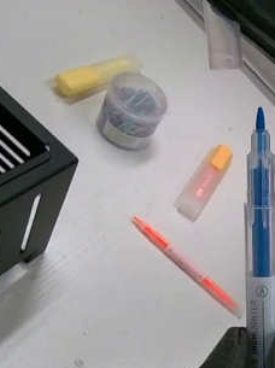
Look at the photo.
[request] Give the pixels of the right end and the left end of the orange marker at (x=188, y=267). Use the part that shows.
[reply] (x=242, y=315) and (x=131, y=218)
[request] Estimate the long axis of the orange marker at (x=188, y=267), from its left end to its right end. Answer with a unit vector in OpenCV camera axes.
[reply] [0.73, 0.66, -0.19]
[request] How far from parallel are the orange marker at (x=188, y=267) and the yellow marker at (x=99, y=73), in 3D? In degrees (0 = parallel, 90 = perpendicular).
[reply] 88 deg
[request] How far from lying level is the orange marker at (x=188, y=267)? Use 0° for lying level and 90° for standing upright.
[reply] 0 deg
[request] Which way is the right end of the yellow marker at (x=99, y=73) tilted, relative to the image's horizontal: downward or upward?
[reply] Upward
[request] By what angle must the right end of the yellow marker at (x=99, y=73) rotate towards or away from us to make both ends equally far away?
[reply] Turn it 45 deg towards us
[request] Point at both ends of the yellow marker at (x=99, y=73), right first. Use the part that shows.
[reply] (x=139, y=59) and (x=57, y=89)
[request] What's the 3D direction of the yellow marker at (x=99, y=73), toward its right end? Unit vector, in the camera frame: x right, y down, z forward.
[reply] [0.61, -0.43, 0.67]
